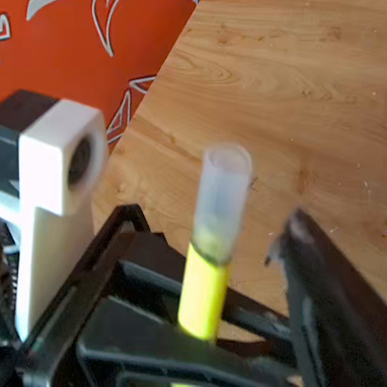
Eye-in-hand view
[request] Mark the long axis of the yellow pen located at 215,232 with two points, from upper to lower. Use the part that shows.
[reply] 232,143 and 195,337
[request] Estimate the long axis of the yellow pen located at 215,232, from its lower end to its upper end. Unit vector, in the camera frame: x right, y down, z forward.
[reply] [0.15, -0.72, -0.68]
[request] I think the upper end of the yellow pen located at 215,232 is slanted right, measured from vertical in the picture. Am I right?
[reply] yep
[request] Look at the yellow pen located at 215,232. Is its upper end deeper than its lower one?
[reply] nope
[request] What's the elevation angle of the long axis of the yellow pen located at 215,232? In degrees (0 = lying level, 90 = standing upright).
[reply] 43 degrees
